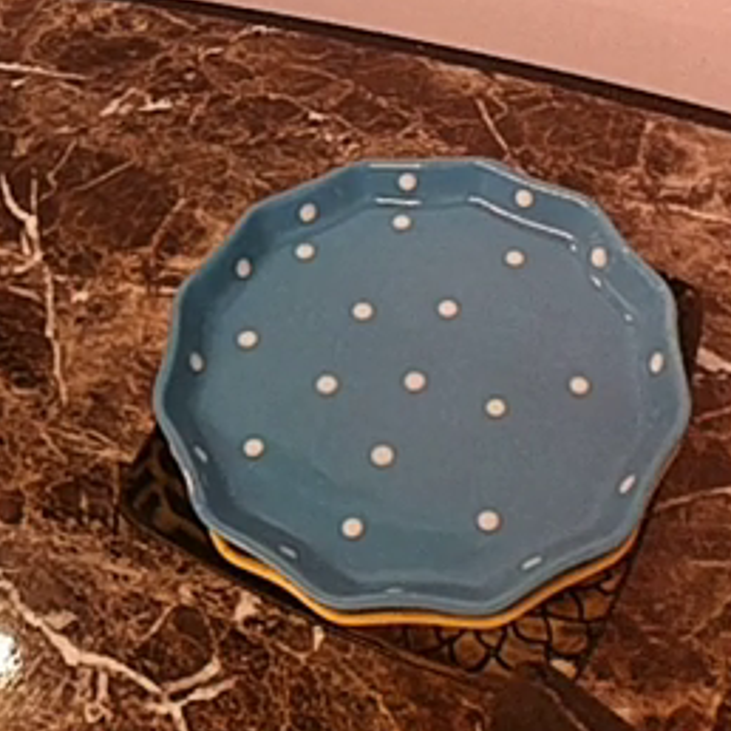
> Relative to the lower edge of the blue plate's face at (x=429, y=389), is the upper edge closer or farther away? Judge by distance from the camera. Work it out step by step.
Normal (right, down, forward): x=-0.04, y=-0.54, z=-0.84
Result: farther away
